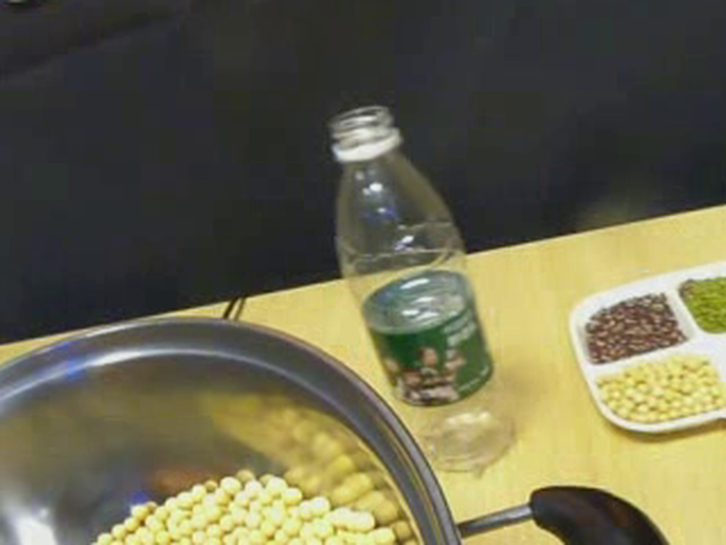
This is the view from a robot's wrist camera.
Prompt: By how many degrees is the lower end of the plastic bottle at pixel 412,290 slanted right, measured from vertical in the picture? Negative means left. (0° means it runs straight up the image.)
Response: 18

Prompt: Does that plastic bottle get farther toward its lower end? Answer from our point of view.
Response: Yes.

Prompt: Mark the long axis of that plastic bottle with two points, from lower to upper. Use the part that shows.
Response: 474,470 and 358,108

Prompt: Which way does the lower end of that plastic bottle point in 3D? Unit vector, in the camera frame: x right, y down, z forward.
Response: [0.28, 0.91, 0.30]

